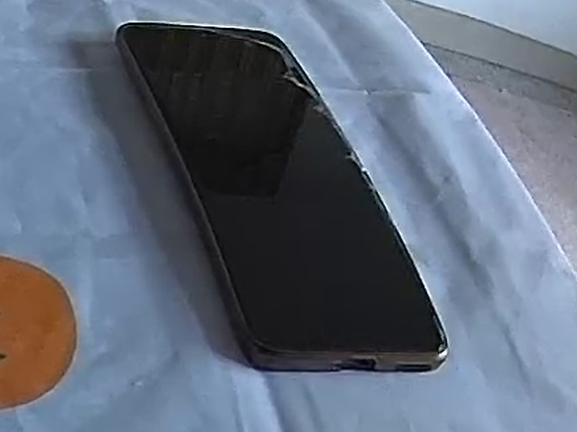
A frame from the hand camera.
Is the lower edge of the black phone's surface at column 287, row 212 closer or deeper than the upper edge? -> Closer.
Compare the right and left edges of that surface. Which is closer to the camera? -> The left edge.
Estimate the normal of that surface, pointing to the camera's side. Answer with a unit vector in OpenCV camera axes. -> [0.31, -0.70, -0.64]
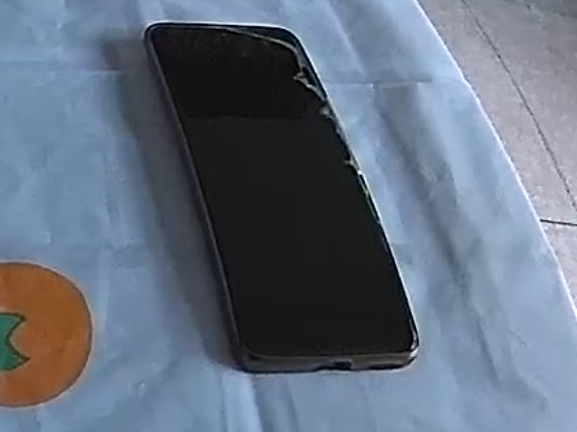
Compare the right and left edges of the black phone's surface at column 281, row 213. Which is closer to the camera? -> The left edge.
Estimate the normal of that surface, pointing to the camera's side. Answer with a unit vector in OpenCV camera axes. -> [0.31, -0.62, -0.72]
